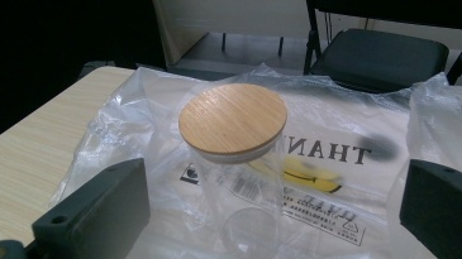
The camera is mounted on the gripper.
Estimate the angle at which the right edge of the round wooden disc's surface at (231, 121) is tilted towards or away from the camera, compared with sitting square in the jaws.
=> 6° towards.
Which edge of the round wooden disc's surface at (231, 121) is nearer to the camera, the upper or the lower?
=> Lower.
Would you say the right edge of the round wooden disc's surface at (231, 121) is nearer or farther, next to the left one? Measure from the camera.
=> Nearer.
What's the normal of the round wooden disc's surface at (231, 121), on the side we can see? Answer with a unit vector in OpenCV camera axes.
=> [-0.13, -0.75, -0.64]
